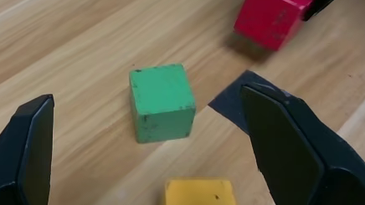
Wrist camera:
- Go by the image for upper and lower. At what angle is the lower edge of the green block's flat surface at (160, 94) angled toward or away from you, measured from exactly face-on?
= 36° toward.
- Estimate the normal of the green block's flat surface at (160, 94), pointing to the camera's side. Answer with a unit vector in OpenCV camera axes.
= x=0.12, y=-0.56, z=-0.82
